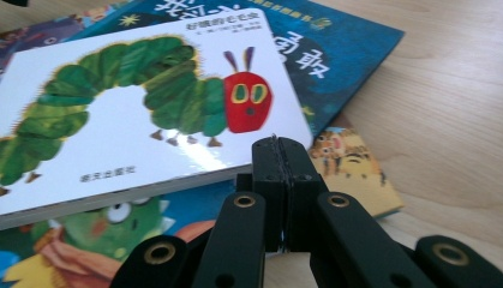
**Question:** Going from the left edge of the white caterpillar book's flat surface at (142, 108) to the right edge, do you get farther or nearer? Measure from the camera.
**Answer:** Nearer.

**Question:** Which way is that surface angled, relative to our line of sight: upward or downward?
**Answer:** Upward.

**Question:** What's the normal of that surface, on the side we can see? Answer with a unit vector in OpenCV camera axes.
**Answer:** (-0.08, -0.53, -0.84)

